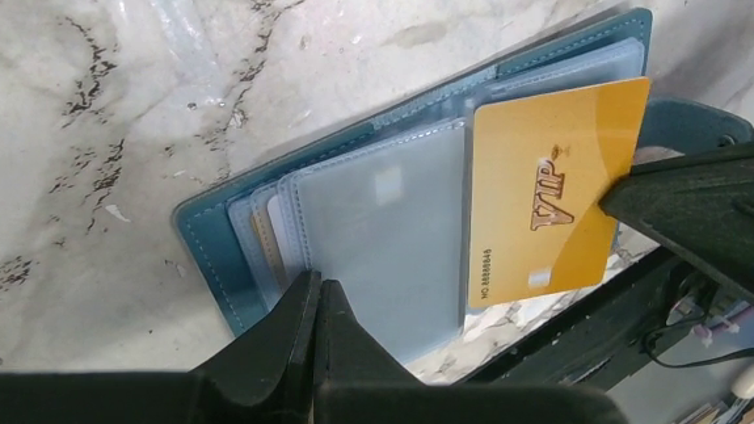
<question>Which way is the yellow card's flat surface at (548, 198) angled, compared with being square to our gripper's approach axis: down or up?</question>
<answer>Up</answer>
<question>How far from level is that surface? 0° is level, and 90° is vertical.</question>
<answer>18°</answer>
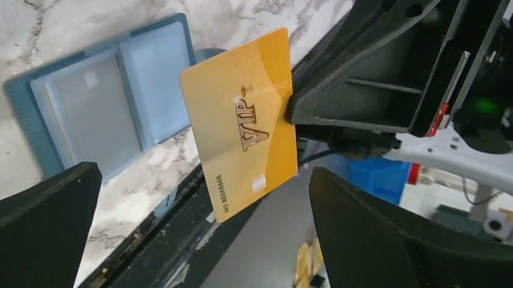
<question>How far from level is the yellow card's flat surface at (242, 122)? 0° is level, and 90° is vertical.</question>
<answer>24°</answer>
